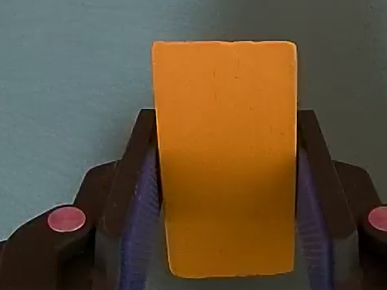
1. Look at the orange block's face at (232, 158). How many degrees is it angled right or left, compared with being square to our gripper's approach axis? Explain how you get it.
Normal (right, down, forward): [-0.06, 0.41, -0.91]
Fingers: [0.06, -0.54, 0.84]
Result: 0 degrees
